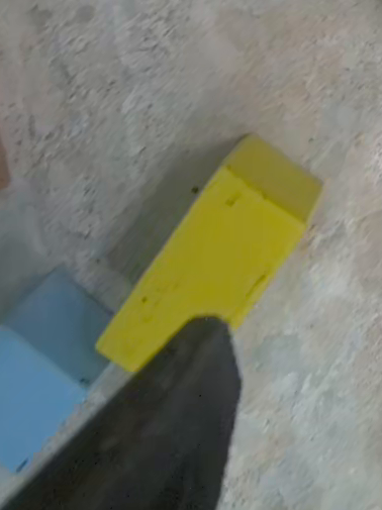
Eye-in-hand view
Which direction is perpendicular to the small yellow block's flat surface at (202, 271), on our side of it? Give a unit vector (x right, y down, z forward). x=-0.30, y=0.42, z=-0.86
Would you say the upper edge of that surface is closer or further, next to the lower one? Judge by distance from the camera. Closer.
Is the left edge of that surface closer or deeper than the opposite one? Deeper.
